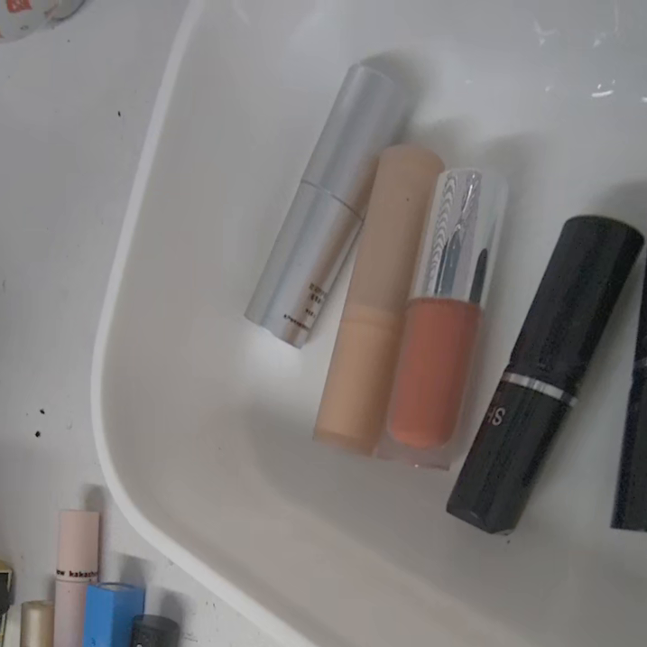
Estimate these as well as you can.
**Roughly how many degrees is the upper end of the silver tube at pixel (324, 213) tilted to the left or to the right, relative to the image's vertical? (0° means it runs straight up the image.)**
right by 23 degrees

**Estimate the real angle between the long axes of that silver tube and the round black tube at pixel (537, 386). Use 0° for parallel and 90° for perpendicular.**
7 degrees

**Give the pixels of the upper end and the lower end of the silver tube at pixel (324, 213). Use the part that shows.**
(386, 63) and (272, 336)

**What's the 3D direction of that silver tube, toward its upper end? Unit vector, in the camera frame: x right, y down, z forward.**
x=0.43, y=-0.90, z=0.03

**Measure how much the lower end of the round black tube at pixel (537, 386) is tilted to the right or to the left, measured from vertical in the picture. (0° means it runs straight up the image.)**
left by 23 degrees

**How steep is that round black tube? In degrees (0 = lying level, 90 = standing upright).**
1 degree

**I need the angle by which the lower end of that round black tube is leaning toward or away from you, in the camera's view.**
toward by 7 degrees

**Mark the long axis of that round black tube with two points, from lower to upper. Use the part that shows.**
(476, 528) and (610, 218)

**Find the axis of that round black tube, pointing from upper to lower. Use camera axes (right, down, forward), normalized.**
x=-0.33, y=0.94, z=-0.10

